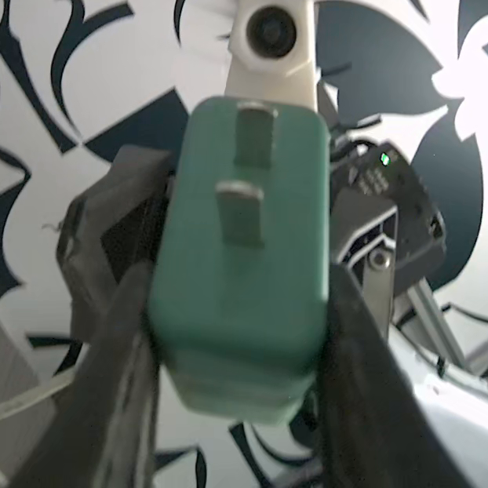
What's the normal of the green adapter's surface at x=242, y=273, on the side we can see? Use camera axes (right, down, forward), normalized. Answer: (0.05, -0.38, -0.92)
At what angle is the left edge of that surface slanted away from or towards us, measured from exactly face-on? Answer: towards by 3°
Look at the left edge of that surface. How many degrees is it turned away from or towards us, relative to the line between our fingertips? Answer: towards by 2°
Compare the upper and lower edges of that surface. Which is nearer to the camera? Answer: lower
